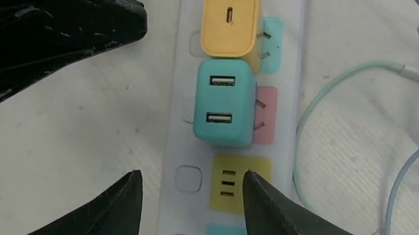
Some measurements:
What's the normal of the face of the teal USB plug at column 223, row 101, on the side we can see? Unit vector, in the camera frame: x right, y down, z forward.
[-0.21, -0.15, -0.97]
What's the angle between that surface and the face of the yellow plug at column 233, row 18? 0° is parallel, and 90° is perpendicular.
0°
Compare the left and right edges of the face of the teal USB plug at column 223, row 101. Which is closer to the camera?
Right
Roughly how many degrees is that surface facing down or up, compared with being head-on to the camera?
11° up
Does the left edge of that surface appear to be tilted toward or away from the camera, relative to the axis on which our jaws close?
Away
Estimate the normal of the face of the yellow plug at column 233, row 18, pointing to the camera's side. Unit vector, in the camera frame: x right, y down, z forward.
[-0.22, -0.15, -0.96]
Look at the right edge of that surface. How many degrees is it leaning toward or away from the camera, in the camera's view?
10° toward
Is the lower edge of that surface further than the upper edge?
No
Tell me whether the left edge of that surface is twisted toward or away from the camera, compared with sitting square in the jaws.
Away
